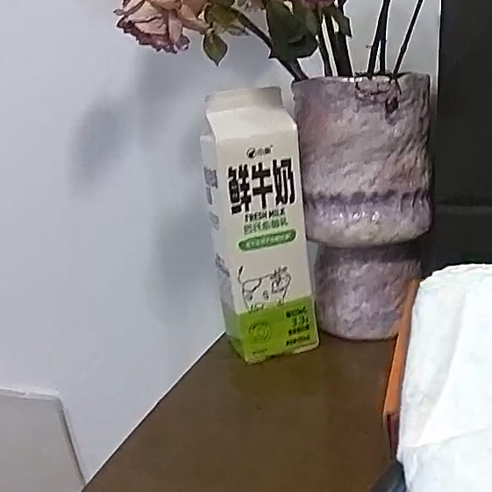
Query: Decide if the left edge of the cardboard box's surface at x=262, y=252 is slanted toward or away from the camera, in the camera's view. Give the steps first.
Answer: Normal (right, down, forward): [0.24, 0.20, -0.95]
Result: Toward
